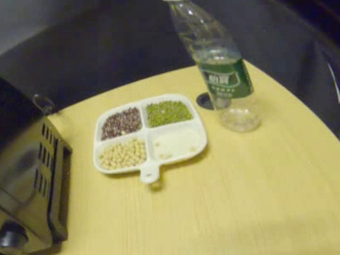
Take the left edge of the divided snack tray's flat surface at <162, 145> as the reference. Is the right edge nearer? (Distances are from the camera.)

Yes.

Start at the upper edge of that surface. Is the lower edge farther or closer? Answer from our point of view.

Closer.

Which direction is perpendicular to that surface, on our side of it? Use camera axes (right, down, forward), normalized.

(-0.25, -0.75, -0.62)

